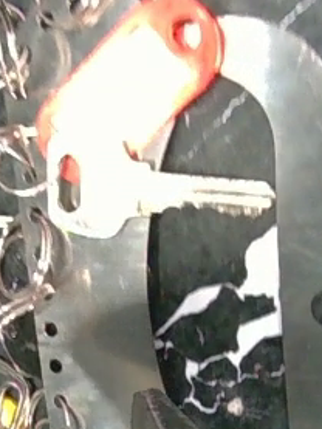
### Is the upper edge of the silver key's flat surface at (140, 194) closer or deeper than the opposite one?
Closer.

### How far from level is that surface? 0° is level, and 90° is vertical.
11 deg.

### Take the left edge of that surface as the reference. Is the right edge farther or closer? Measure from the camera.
Closer.

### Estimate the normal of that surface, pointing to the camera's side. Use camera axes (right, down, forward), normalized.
(-0.28, 0.22, -0.93)

